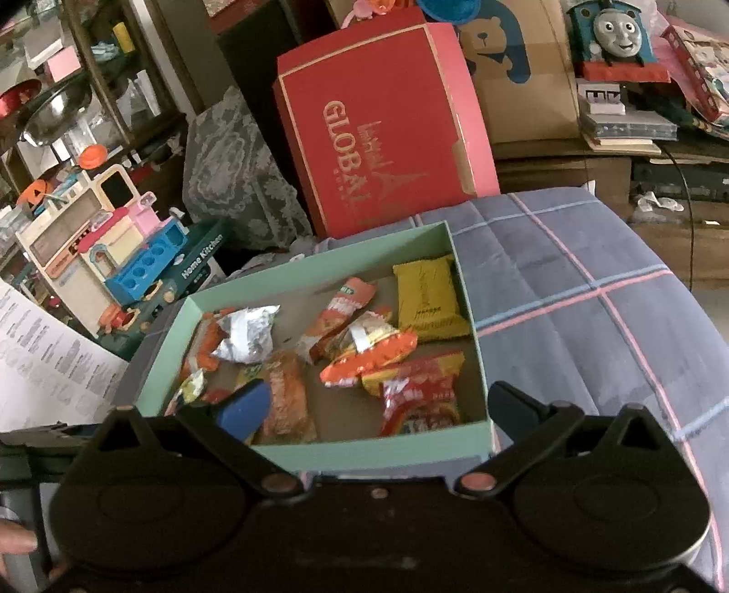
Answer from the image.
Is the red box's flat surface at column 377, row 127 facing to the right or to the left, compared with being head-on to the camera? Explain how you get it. Normal (right, down, forward): (-0.26, 0.44, -0.86)
Result: left
